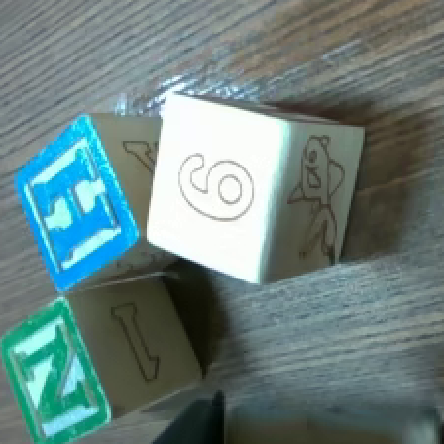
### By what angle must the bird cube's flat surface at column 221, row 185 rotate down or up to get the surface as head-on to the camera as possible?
turn it 2 degrees up

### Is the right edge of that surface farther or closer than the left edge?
closer

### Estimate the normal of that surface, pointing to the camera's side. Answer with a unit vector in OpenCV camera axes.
x=-0.62, y=0.08, z=-0.78

